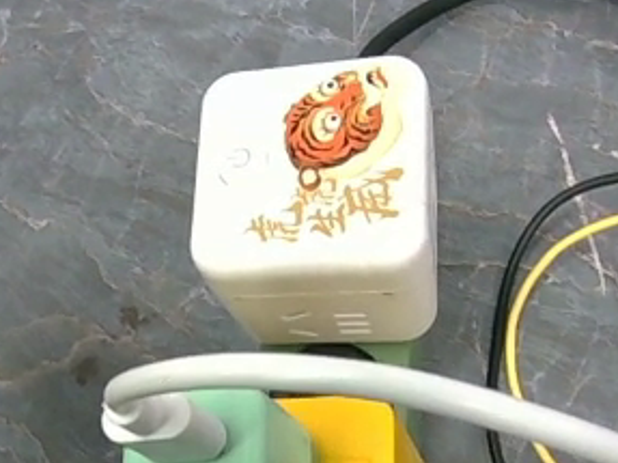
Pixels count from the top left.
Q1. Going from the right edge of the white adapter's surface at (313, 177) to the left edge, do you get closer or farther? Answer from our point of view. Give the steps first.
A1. Normal (right, down, forward): [-0.13, -0.40, -0.91]
Result: farther

